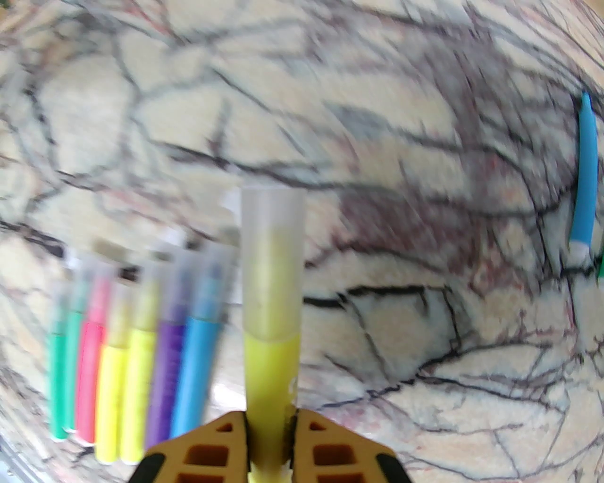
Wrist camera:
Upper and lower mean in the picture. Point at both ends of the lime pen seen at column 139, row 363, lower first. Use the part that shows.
column 132, row 464 and column 155, row 258

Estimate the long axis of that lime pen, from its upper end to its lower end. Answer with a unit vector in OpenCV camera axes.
[-0.21, 0.97, -0.08]

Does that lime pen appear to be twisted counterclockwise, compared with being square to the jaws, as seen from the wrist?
No

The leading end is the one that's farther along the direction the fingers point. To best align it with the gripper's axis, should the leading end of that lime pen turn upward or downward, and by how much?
Turn it downward by 60°

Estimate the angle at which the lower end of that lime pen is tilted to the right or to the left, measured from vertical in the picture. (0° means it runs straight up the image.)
To the left by 6°

